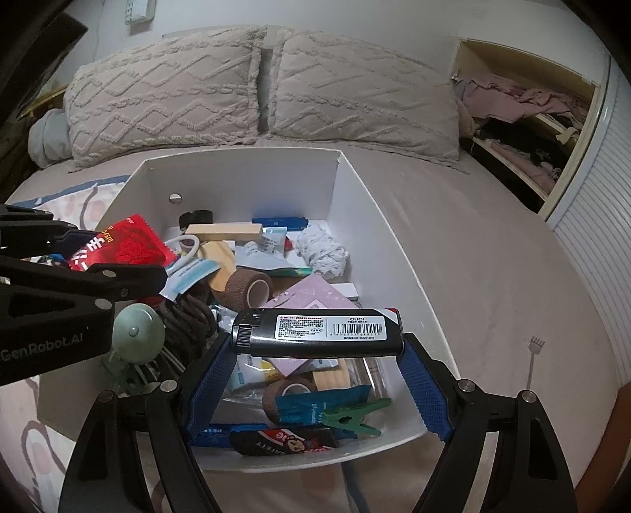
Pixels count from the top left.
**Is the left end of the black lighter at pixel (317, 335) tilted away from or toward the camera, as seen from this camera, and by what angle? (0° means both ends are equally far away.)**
2° away

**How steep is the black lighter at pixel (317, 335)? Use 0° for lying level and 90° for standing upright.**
10°

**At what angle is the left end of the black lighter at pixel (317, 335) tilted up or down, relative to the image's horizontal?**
0°

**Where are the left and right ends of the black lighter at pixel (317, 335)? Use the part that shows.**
(230, 332) and (404, 332)

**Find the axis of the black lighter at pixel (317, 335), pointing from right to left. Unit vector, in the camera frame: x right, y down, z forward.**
[-1.00, 0.01, 0.04]

